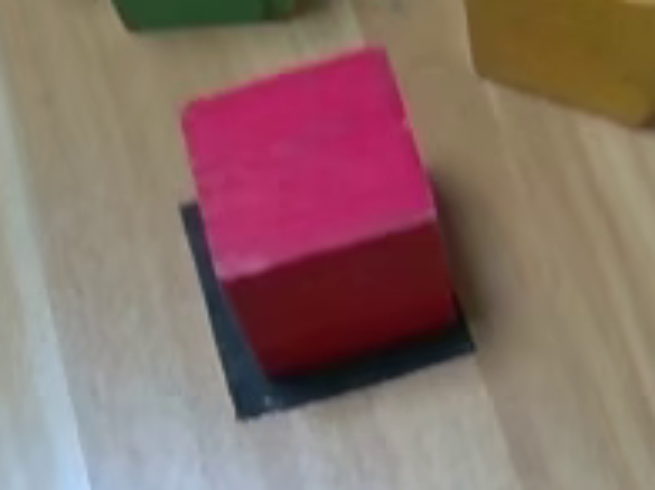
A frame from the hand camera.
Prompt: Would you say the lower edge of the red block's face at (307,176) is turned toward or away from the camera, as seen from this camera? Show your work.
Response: Normal (right, down, forward): x=-0.14, y=-0.51, z=-0.85
Result: Toward the camera

